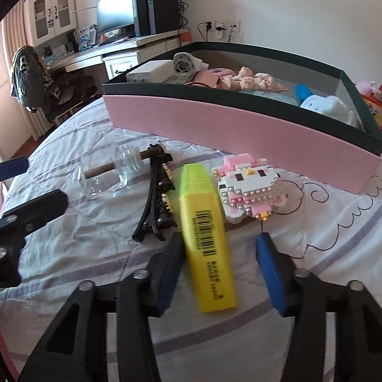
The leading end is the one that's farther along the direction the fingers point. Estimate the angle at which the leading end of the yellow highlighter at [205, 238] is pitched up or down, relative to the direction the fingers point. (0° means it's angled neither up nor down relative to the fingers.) Up by 48 deg
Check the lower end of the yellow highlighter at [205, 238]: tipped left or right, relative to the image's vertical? Right
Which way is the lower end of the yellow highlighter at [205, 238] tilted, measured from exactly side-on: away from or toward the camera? Toward the camera
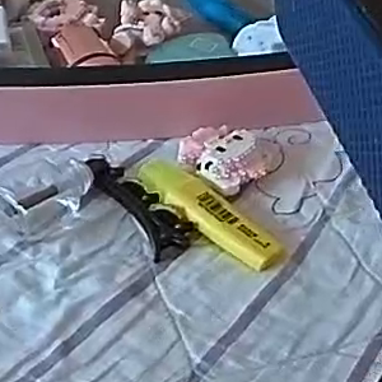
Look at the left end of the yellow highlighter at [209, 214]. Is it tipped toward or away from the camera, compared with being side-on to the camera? Away from the camera
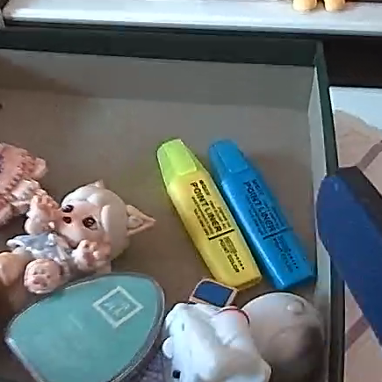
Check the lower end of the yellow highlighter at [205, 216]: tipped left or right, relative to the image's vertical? Right
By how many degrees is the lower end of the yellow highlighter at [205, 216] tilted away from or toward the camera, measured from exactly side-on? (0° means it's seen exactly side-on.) Toward the camera by 28 deg
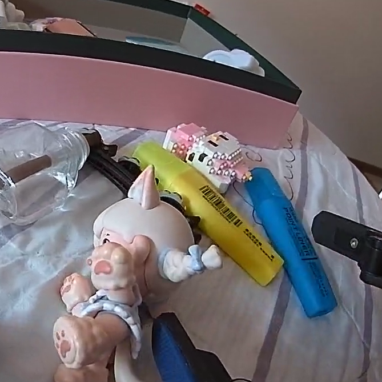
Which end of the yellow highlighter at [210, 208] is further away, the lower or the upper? The upper end
